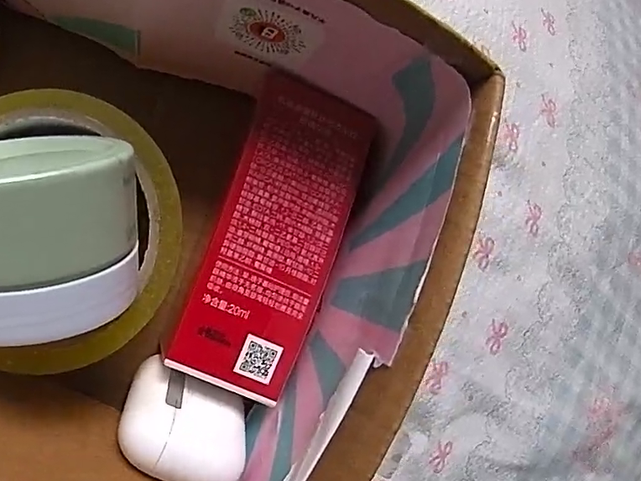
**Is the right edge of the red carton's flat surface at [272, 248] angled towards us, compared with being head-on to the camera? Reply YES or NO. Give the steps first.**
Normal (right, down, forward): (0.33, -0.08, -0.94)
Result: NO

